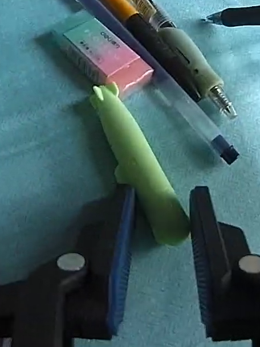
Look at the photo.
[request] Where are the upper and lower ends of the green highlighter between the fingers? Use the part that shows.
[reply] 100,83 and 178,243
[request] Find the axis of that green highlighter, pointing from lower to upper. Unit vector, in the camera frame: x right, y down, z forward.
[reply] x=-0.41, y=-0.88, z=0.23
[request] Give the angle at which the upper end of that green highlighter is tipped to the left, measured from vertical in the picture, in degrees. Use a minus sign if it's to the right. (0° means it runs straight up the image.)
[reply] 26
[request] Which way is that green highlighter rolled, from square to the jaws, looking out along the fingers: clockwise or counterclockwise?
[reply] CCW.
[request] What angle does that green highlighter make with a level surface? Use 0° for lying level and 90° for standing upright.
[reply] 1 degree.
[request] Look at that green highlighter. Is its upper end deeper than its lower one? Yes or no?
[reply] Yes.
